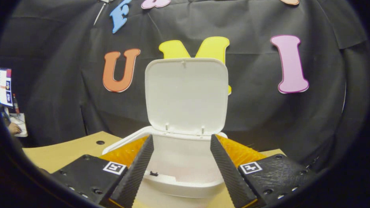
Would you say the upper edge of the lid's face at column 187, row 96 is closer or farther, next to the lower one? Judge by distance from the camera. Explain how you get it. Normal (right, down, forward): x=-0.23, y=0.36, z=-0.91
Result: Closer.
